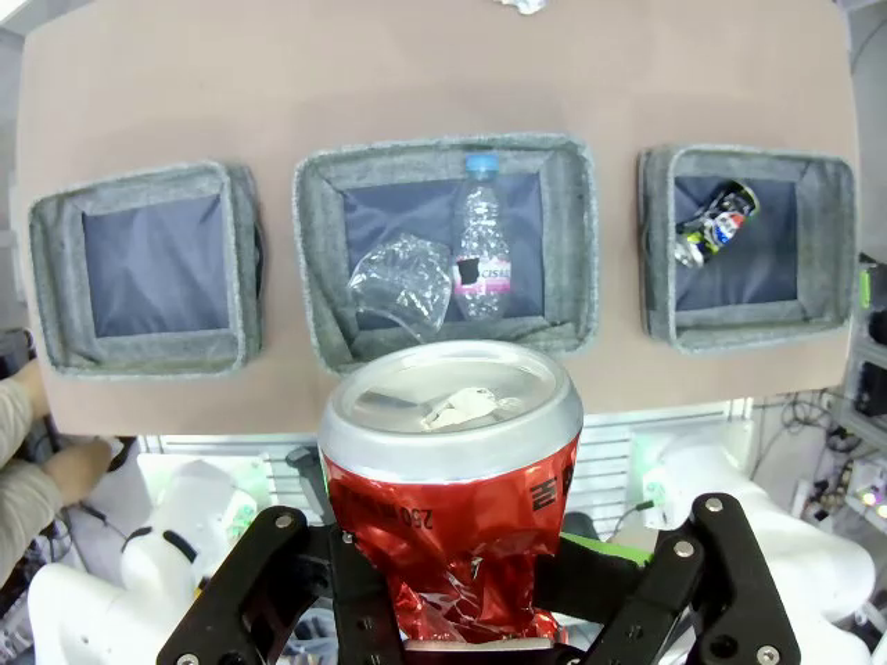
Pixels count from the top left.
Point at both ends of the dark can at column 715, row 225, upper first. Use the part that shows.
column 750, row 189 and column 678, row 261
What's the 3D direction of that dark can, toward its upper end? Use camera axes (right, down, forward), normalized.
x=0.73, y=-0.67, z=-0.12
